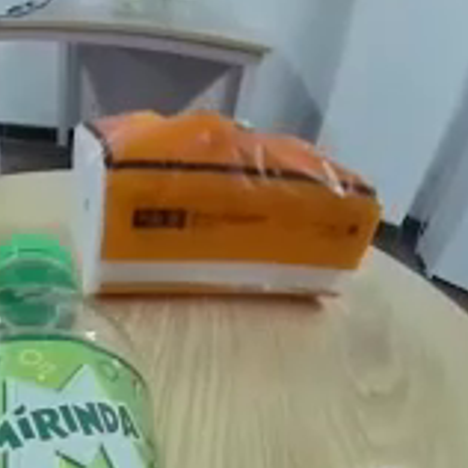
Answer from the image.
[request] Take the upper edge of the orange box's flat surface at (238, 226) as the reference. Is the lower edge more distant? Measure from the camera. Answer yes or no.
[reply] Yes
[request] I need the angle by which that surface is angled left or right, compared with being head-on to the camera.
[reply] 23° right
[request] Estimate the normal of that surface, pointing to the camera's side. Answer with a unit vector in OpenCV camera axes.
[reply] (0.35, 0.37, -0.86)
